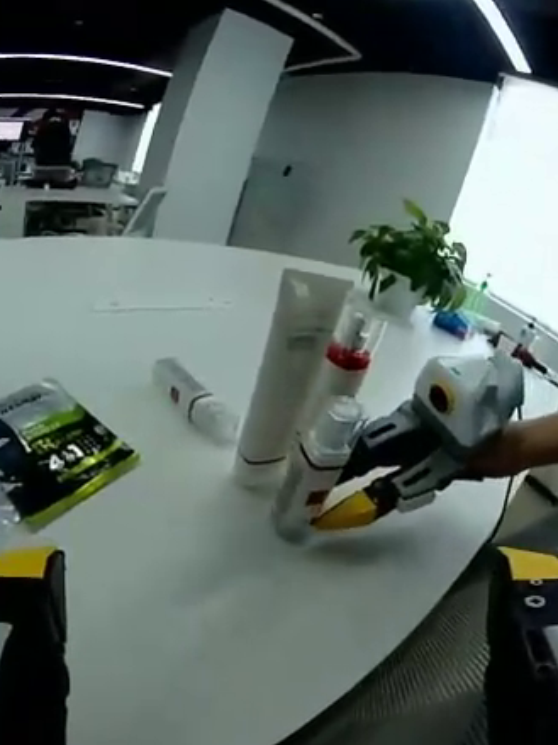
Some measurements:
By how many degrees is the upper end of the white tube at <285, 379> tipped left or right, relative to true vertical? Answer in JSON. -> {"direction": "left", "degrees": 2}
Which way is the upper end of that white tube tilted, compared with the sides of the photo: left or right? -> right
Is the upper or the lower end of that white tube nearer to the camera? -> upper
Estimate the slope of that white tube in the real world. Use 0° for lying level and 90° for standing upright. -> 88 degrees
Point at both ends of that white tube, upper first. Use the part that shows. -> <318, 271> and <251, 488>
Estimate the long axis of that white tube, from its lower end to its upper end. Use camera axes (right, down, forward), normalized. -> x=0.26, y=-0.86, z=-0.44
